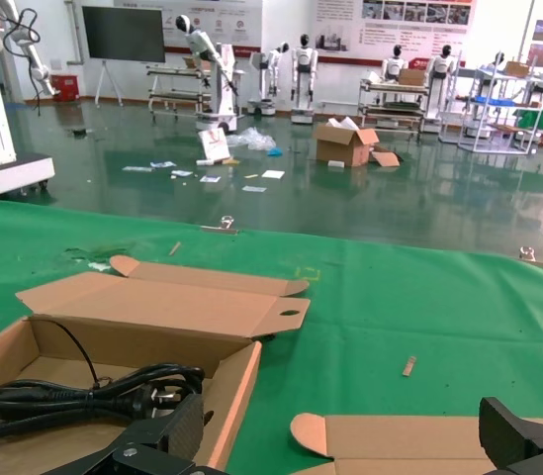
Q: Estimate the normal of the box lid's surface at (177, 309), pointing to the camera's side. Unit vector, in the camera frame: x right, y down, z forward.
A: x=0.08, y=-0.99, z=-0.11
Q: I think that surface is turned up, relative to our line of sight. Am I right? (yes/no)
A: Yes
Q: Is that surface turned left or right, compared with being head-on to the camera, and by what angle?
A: 4° right
